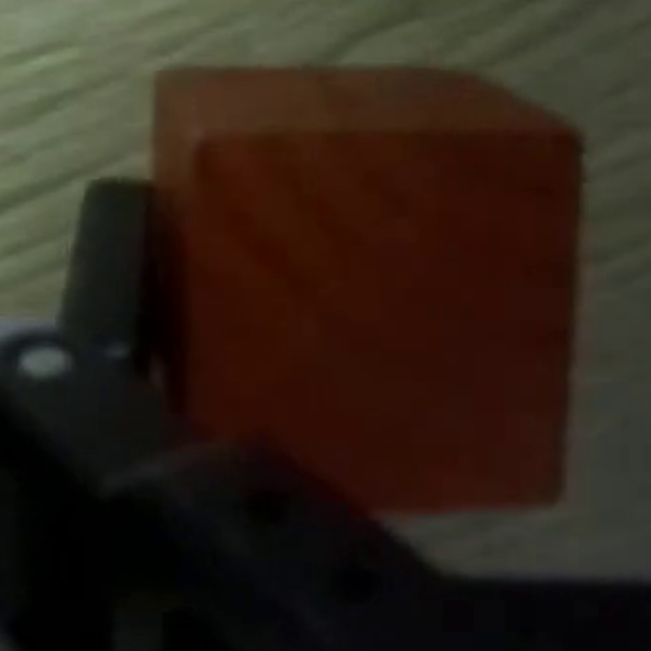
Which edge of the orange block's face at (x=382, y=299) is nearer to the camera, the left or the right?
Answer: the left edge
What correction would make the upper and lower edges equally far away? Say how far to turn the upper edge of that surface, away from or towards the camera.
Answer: turn it 14° away from the camera
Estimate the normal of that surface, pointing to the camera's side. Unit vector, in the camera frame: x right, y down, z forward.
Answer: (0.17, 0.26, -0.95)
